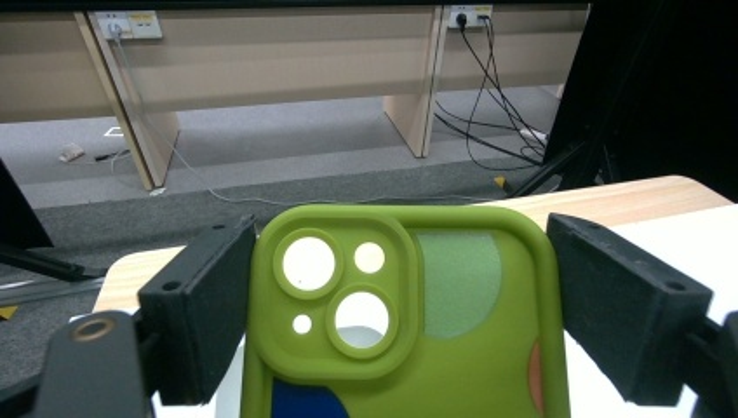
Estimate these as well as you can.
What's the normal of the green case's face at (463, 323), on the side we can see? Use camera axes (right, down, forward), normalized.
[0.05, -0.15, -0.99]
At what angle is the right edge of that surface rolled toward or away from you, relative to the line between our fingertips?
3° away from me
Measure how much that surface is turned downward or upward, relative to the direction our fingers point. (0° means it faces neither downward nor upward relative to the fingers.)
26° upward
